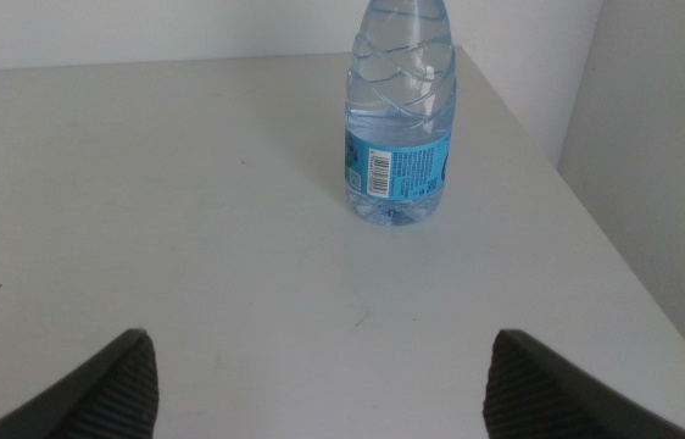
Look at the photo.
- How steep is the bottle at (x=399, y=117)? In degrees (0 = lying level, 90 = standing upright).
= 77°
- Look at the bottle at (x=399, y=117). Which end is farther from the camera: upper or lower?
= the lower end
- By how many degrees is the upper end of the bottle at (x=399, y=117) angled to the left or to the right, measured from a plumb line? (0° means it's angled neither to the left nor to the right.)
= 1° to the left
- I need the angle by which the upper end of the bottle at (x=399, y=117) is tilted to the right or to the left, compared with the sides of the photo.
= 5° to the right
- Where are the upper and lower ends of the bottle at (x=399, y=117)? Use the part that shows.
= (x=409, y=0) and (x=390, y=224)
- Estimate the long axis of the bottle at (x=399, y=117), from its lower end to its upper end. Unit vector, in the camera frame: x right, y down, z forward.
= [0.04, -0.91, -0.41]
